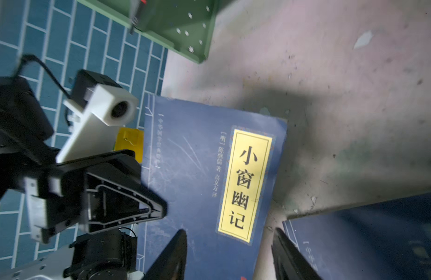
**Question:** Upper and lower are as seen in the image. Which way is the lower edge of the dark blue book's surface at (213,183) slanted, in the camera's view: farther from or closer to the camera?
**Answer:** Farther

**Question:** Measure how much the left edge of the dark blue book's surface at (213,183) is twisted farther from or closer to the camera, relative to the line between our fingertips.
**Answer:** 14° farther

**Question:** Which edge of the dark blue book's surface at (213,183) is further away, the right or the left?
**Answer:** Left

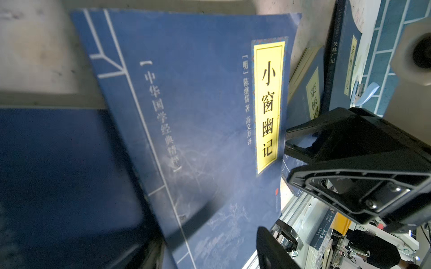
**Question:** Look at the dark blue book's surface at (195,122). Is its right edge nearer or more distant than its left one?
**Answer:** More distant

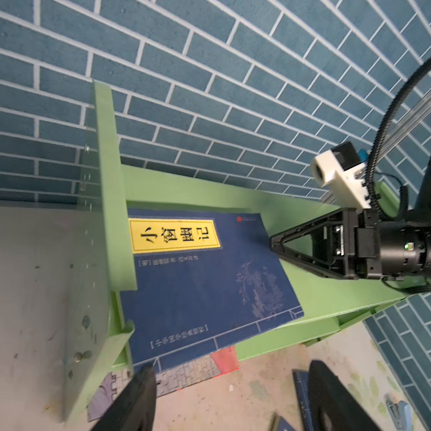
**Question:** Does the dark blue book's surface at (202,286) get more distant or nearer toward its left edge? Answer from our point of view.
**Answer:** Nearer

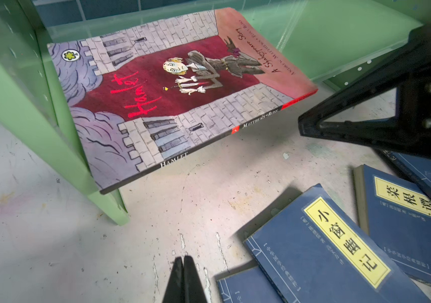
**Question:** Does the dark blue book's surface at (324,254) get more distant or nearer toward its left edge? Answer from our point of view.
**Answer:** Nearer

